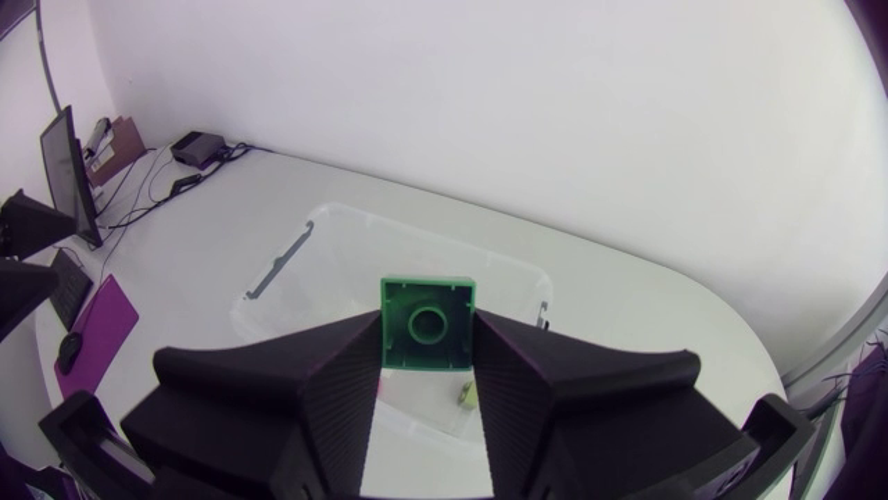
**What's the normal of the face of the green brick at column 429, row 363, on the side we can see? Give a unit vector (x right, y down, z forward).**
x=0.03, y=0.01, z=-1.00

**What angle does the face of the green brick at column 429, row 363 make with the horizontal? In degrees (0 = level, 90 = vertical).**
41°

